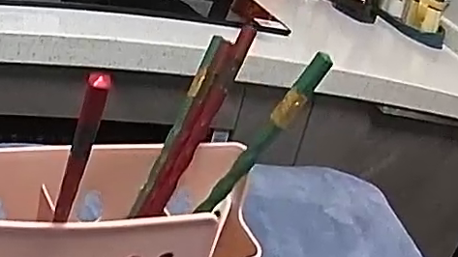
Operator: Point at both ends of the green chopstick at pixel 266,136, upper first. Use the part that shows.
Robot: 328,55 and 199,216
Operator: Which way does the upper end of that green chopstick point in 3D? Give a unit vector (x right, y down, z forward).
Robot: [0.59, -0.73, -0.35]
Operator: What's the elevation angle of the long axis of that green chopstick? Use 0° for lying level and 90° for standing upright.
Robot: 69°
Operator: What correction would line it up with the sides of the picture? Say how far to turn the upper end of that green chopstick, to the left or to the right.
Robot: turn it 39° to the left
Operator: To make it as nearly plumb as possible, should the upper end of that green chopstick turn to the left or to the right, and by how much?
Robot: turn it 20° to the left
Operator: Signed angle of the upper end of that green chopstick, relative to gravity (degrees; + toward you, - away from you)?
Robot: -5
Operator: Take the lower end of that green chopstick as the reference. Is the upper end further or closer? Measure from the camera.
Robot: closer
